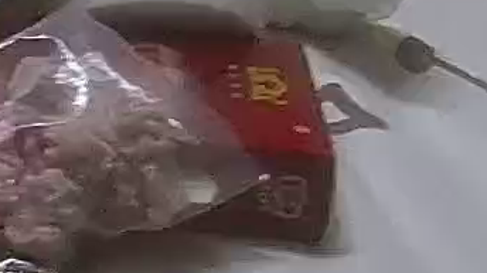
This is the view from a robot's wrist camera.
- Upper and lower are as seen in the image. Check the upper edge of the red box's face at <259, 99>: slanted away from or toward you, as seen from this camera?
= away
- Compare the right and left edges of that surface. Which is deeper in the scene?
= right
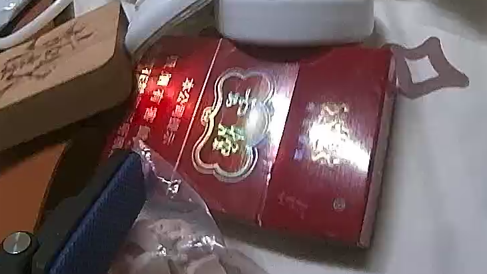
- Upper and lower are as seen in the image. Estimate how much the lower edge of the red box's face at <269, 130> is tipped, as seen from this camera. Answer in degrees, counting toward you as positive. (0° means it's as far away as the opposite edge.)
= 28
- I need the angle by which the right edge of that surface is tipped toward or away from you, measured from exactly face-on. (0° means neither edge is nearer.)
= 17° toward
